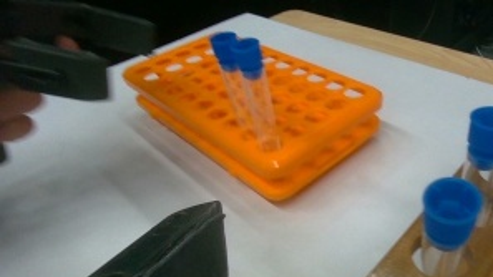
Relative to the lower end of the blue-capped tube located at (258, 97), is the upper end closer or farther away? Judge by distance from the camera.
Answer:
closer
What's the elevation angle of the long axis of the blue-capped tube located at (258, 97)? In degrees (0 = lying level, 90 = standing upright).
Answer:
85 deg
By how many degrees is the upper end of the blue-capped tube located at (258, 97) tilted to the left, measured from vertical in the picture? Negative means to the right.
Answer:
13
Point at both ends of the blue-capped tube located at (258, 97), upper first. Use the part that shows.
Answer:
(244, 38) and (270, 151)
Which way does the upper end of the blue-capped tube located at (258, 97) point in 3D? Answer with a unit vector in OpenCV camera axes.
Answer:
x=-0.20, y=-0.76, z=-0.62
